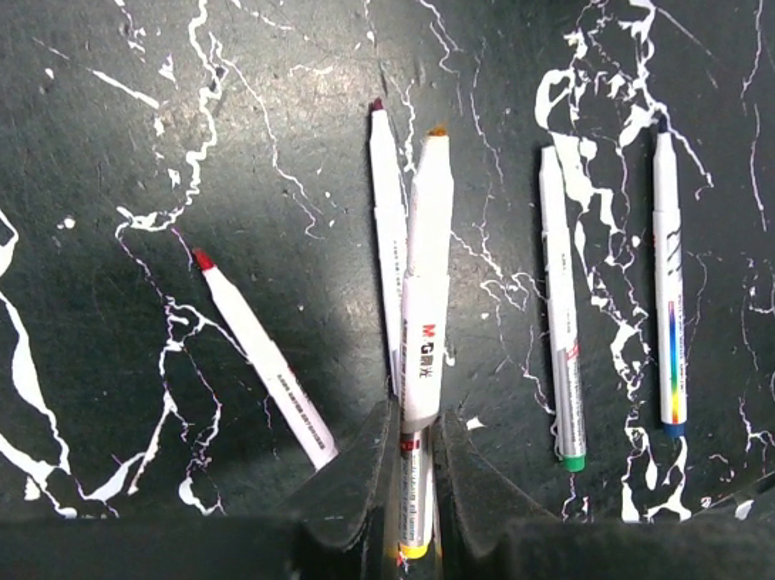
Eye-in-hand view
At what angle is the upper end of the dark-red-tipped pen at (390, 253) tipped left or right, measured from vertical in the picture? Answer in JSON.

{"direction": "left", "degrees": 3}

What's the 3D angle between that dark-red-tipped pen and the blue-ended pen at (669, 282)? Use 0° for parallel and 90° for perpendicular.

7°

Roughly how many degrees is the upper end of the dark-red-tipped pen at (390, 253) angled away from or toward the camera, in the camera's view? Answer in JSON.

{"direction": "toward", "degrees": 5}

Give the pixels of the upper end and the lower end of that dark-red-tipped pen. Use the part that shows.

(381, 100) and (398, 395)

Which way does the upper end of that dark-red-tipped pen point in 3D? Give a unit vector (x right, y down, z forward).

(-0.06, -0.99, -0.15)

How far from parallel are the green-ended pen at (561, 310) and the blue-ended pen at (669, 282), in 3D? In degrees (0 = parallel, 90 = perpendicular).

1°

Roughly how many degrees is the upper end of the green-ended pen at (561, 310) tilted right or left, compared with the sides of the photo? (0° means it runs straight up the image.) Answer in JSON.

{"direction": "left", "degrees": 4}

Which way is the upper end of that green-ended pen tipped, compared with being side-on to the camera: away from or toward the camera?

toward

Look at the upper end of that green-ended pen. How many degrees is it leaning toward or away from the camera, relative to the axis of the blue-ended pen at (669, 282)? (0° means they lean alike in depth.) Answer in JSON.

{"direction": "none", "degrees": 0}

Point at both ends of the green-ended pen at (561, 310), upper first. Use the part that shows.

(548, 146) and (573, 471)

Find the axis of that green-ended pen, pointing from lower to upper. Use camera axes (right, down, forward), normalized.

(-0.16, -0.97, -0.17)

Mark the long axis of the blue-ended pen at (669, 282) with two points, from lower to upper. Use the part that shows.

(675, 434) and (662, 123)

